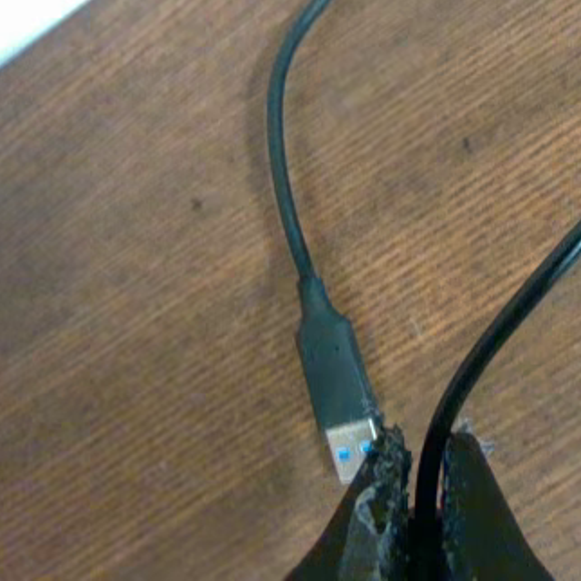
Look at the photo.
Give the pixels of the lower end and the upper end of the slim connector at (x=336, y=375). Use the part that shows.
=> (x=366, y=476) and (x=307, y=279)
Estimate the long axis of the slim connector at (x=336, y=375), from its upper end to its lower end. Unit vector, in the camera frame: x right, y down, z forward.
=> (0.27, 0.95, -0.17)
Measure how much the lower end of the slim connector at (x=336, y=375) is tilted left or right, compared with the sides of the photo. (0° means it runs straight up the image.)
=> 17° right.
